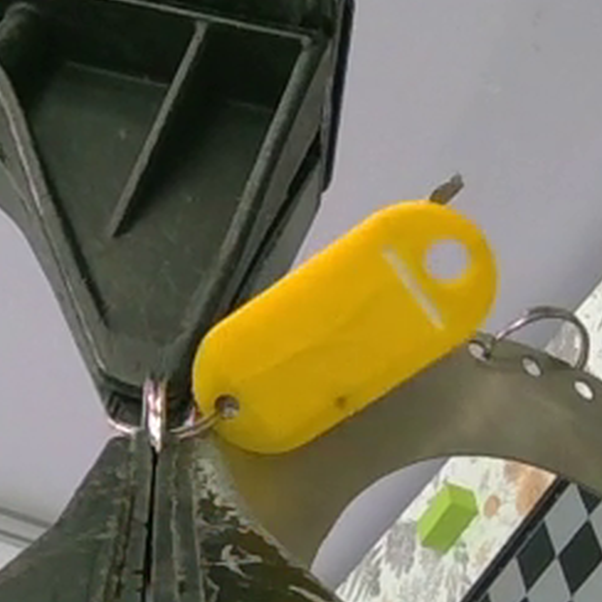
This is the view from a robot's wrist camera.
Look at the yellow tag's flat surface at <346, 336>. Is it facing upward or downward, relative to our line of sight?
Down.
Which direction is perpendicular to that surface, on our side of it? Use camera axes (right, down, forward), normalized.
(-0.04, 0.28, -0.96)
